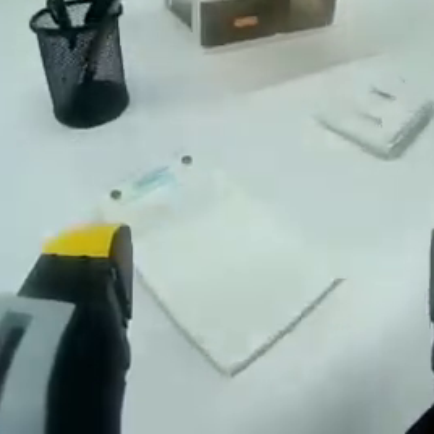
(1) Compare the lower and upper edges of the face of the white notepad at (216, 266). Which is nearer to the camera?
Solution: Lower.
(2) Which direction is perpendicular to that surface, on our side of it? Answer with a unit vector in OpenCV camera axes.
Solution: [-0.04, -0.59, -0.81]
